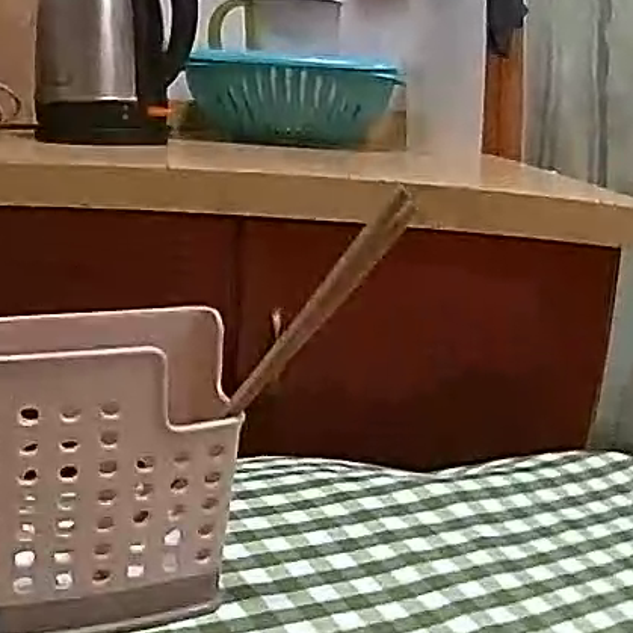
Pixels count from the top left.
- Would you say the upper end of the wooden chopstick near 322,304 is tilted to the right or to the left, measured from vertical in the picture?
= Right.
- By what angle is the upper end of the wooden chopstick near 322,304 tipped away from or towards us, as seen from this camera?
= Towards by 14°.
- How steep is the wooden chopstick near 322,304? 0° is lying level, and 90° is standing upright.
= 55°.
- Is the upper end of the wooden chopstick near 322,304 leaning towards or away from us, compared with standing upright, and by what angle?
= Towards by 4°.
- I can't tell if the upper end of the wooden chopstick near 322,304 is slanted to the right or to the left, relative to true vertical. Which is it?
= Right.
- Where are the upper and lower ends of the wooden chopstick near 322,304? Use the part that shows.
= 413,193 and 228,413
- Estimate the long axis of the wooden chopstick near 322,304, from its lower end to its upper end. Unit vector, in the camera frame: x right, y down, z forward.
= [0.64, -0.73, -0.25]
